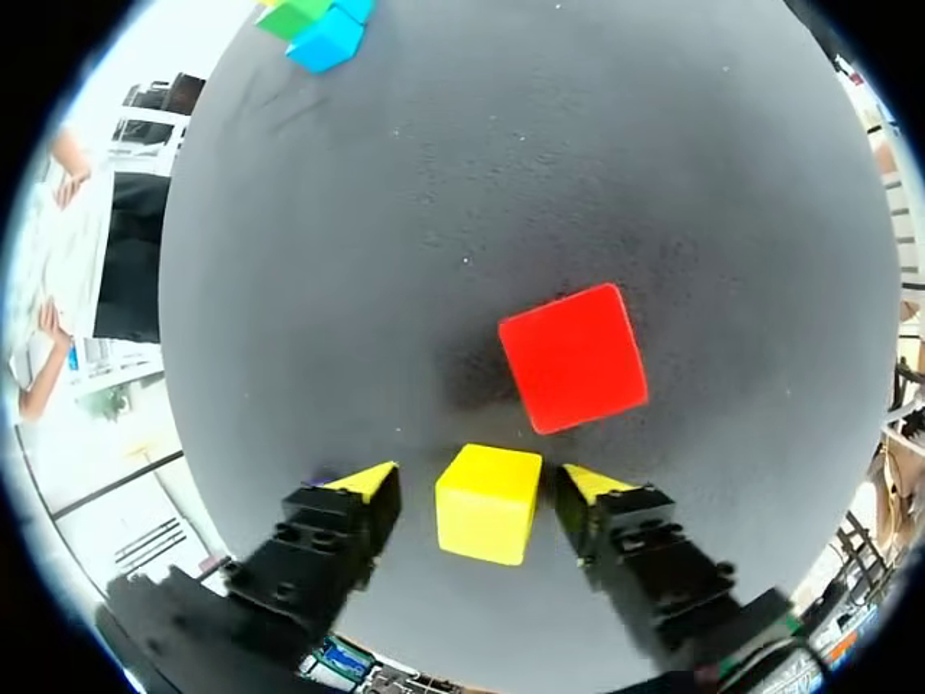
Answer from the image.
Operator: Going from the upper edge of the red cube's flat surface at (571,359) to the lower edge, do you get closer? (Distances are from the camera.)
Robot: no
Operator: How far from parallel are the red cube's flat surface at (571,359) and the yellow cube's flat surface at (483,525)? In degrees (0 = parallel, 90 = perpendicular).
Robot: 3°
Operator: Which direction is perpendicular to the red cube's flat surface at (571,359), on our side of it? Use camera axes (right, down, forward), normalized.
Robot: (-0.33, 0.16, -0.93)
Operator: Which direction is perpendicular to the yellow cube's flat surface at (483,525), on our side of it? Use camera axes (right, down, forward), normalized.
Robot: (-0.32, 0.11, -0.94)
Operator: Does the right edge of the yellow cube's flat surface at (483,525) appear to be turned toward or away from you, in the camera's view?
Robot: toward me
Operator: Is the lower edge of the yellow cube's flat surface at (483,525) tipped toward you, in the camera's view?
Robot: no
